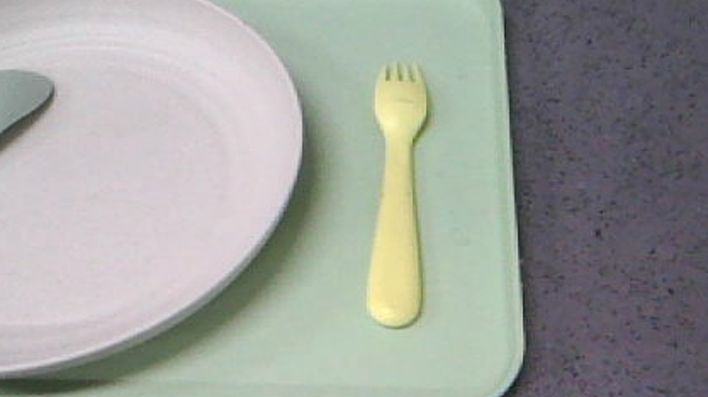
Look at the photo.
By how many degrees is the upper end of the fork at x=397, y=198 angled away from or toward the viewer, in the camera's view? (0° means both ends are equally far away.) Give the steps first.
Ends: upper x=402, y=63; lower x=392, y=326
Axis, lower to upper (right, down, forward): x=0.06, y=-0.75, z=0.65
Result: 42° away from the viewer
